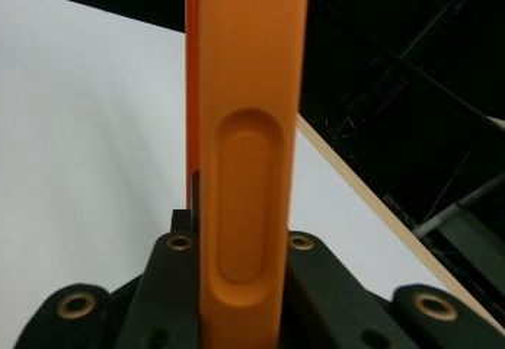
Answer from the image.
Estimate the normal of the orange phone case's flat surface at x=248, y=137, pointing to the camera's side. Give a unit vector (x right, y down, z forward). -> [0.12, 0.32, -0.94]
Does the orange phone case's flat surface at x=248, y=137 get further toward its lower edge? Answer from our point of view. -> Yep
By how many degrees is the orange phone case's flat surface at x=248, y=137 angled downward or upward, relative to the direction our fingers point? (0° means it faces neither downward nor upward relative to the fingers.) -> 1 degree downward
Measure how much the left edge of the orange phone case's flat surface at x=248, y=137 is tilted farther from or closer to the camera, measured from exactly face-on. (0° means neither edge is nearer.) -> 6 degrees closer to the camera
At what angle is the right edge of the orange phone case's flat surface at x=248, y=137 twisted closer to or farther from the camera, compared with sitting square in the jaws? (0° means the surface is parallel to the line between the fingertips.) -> 3 degrees closer to the camera
